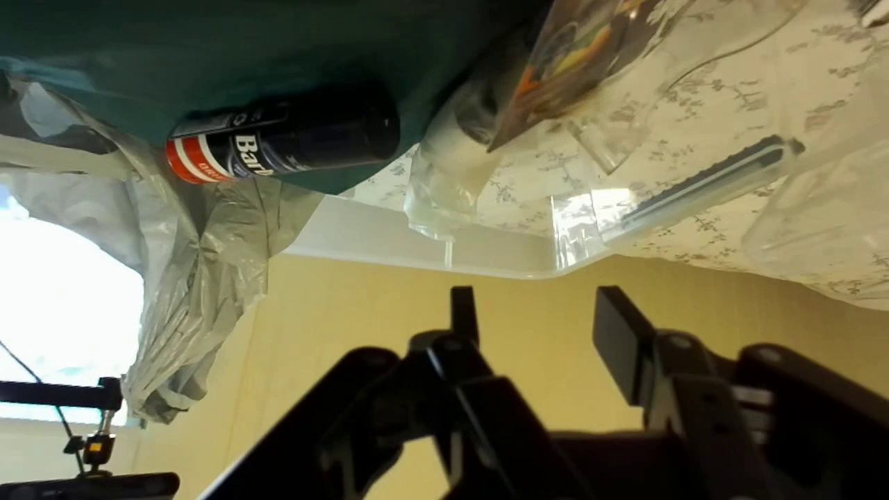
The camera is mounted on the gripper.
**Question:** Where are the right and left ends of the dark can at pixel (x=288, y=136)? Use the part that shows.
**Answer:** (x=398, y=116) and (x=165, y=158)

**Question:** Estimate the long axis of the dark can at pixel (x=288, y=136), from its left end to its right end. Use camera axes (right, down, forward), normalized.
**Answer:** (0.94, -0.08, -0.32)

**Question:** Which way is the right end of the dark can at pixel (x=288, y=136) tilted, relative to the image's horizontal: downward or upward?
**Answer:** Upward

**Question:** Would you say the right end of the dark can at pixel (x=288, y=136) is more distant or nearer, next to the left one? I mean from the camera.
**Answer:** Nearer

